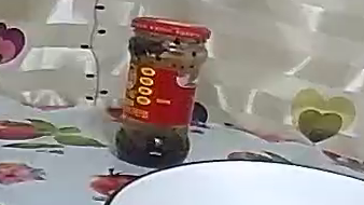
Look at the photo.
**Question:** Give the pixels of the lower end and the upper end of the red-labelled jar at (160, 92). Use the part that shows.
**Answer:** (149, 166) and (170, 19)

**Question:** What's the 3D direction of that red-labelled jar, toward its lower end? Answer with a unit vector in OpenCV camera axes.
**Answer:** (-0.15, 0.96, 0.23)

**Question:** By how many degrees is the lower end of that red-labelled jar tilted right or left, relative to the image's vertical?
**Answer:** 8 degrees left.

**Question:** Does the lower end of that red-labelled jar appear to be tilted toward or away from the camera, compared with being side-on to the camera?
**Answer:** Away.

